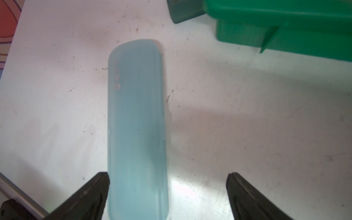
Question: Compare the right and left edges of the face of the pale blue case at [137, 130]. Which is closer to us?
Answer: right

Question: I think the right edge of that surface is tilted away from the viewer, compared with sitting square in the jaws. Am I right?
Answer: no

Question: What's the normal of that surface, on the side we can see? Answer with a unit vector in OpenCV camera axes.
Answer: x=-0.20, y=-0.12, z=-0.97

